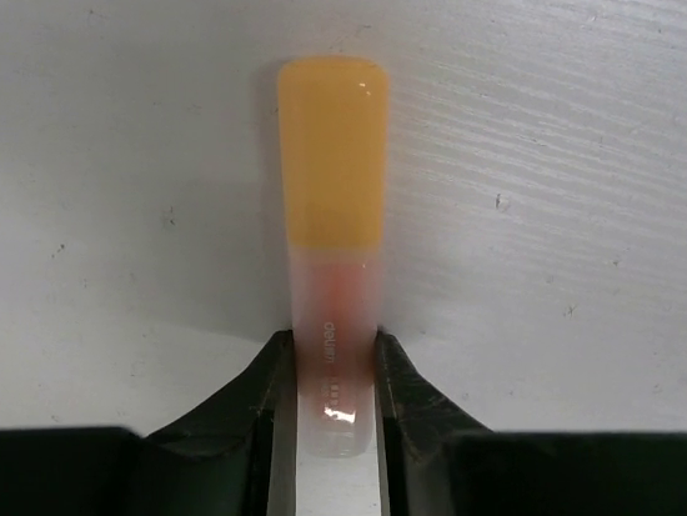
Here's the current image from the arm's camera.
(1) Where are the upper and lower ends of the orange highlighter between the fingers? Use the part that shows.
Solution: (334, 56) and (337, 456)
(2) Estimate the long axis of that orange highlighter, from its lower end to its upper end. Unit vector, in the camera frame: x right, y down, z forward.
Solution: x=0.00, y=-0.89, z=-0.46
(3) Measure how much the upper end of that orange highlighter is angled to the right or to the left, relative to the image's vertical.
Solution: 0°
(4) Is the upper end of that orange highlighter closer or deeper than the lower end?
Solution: Closer
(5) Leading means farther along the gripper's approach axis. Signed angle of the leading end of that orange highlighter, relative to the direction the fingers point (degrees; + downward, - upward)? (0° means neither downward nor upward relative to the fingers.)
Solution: -70
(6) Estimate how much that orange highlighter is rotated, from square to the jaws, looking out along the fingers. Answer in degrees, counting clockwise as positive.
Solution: 2
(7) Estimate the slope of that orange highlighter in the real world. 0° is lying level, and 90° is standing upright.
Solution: 2°
